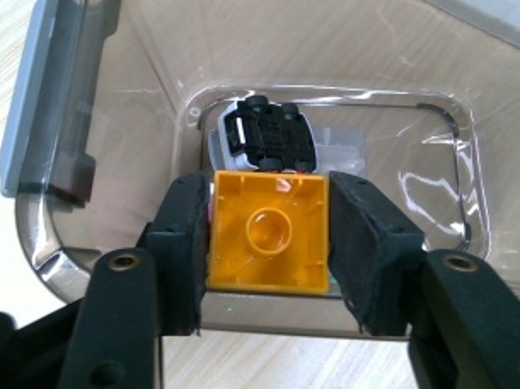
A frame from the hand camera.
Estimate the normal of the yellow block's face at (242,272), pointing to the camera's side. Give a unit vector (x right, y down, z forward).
[0.15, -0.18, -0.97]
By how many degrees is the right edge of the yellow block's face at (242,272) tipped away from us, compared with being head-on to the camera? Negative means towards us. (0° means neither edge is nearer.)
6
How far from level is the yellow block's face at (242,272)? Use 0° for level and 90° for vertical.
7°
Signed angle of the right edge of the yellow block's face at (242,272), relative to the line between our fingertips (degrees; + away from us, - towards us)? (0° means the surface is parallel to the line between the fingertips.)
5
